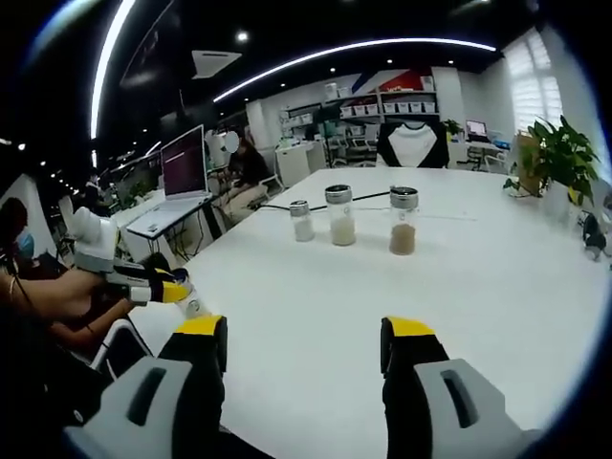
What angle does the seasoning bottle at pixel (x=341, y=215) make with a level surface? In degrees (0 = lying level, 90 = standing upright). 88 degrees.
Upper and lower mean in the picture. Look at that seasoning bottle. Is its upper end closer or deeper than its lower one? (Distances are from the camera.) Closer.
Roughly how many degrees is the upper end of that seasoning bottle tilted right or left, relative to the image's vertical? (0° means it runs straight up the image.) 6 degrees left.
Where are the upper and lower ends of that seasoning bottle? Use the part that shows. (x=338, y=184) and (x=344, y=245)
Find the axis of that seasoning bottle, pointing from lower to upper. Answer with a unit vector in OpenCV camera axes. [-0.16, -0.89, -0.44]
